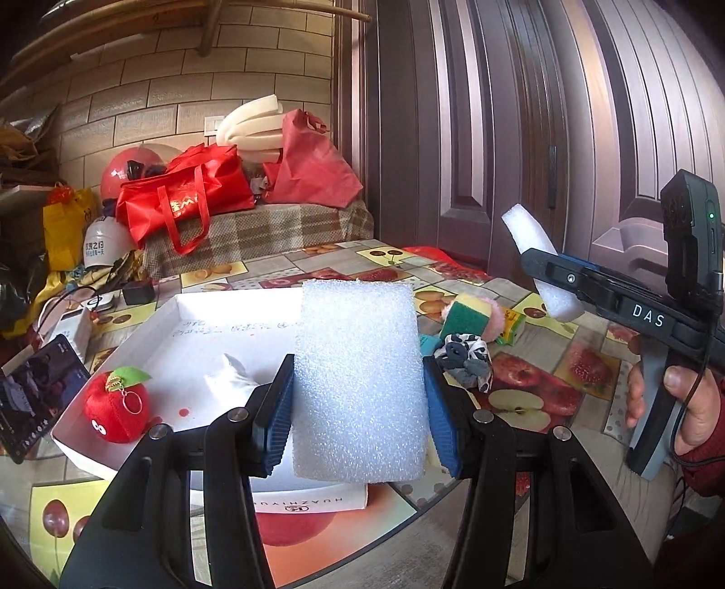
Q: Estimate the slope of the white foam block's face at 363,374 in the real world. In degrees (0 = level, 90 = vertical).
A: 38°
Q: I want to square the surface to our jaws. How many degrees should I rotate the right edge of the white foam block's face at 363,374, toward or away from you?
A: turn it 1° toward me
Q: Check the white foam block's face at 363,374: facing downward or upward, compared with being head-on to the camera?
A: up
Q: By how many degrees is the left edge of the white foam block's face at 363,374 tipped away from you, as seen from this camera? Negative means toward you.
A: -3
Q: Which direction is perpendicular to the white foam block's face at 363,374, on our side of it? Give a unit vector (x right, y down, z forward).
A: [0.04, -0.49, -0.87]
